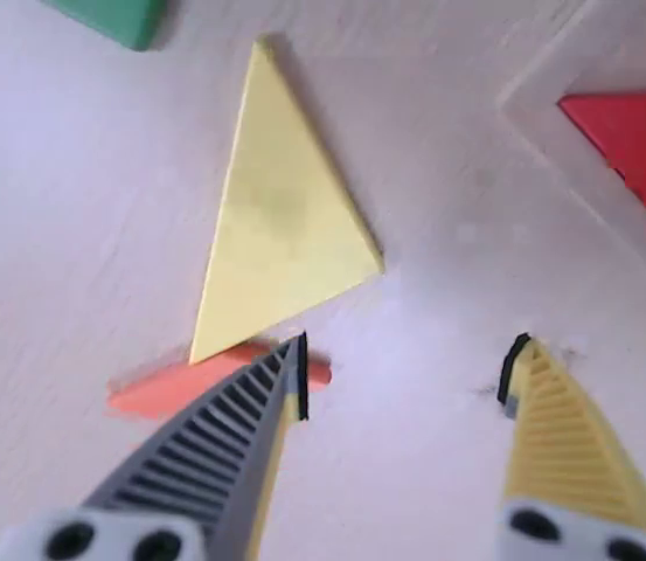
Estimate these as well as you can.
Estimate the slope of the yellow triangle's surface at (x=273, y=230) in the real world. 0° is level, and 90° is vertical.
1 deg.

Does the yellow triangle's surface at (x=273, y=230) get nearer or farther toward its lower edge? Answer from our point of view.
Farther.

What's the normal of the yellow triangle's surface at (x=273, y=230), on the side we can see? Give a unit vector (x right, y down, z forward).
x=-0.01, y=0.47, z=-0.88

